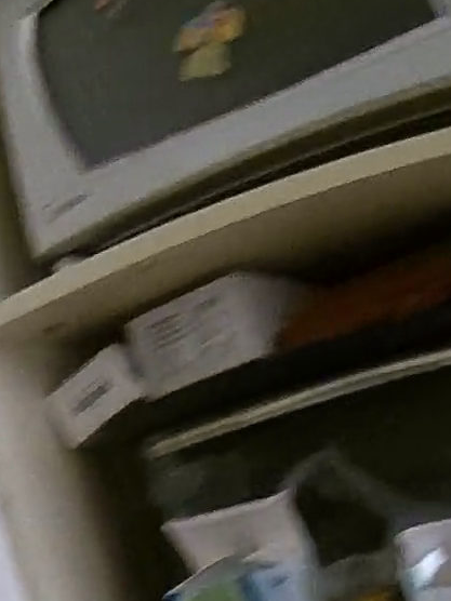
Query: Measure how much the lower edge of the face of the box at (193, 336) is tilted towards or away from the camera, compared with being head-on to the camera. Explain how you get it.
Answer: Normal (right, down, forward): [-0.47, -0.11, -0.87]
Result: towards the camera by 4°
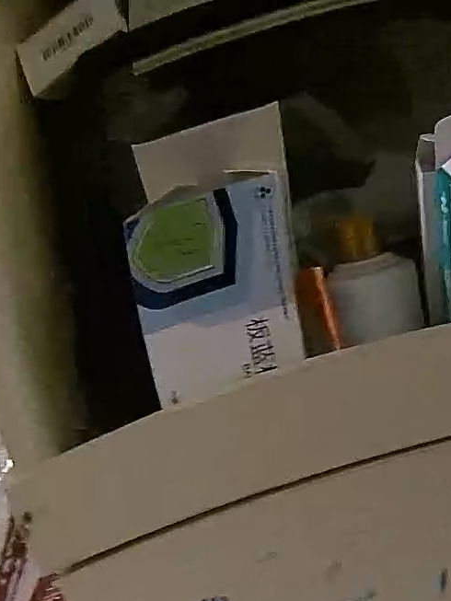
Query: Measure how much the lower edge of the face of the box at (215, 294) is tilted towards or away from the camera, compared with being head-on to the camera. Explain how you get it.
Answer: Normal (right, down, forward): [-0.16, 0.11, -0.98]
Result: away from the camera by 6°
